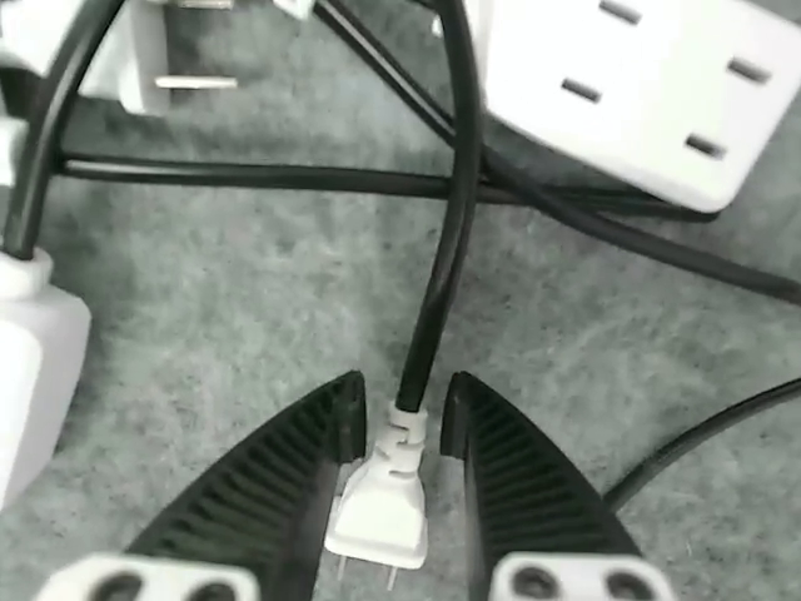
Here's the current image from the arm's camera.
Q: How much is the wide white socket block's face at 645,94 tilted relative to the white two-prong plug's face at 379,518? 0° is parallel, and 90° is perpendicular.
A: 1 deg
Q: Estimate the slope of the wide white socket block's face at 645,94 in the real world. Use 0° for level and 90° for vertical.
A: 4 deg
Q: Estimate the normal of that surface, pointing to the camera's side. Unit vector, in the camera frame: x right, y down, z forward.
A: x=-0.05, y=0.31, z=-0.95
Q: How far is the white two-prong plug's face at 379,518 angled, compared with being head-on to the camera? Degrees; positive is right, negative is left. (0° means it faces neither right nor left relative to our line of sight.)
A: -5
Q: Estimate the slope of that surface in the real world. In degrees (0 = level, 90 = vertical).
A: 3 deg
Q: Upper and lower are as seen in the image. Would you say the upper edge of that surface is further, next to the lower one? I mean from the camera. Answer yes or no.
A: no
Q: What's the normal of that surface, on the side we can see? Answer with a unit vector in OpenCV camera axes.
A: x=-0.03, y=0.32, z=-0.95
